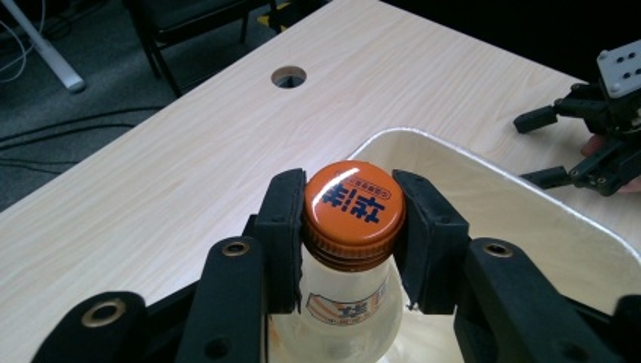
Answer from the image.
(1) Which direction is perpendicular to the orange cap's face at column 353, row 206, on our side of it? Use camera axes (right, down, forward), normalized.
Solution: [0.01, -0.68, -0.73]
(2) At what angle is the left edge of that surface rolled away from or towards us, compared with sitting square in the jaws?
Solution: Towards us by 1°
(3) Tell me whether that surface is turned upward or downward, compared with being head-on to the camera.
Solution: Upward
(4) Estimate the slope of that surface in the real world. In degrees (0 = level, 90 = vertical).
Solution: 9°
